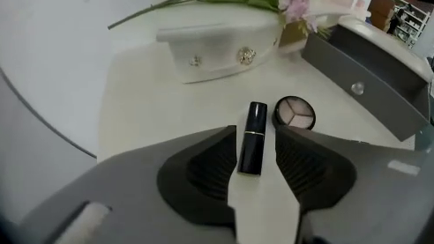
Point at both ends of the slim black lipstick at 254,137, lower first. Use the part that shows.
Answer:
248,174 and 258,102
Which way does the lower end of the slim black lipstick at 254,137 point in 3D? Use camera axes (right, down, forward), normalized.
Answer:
x=-0.25, y=0.95, z=-0.20
